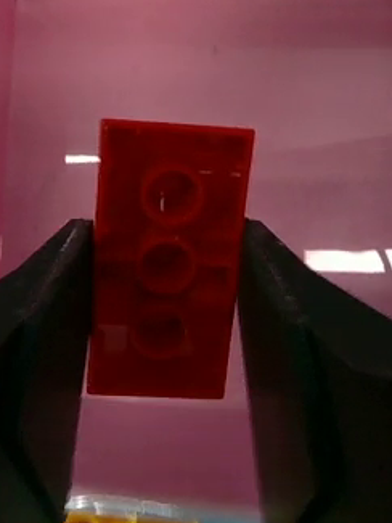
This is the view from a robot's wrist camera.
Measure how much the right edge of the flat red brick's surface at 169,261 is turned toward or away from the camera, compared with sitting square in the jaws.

0 deg

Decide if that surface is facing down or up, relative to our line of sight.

down

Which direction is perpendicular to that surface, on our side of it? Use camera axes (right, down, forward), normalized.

(0.03, 0.28, -0.96)

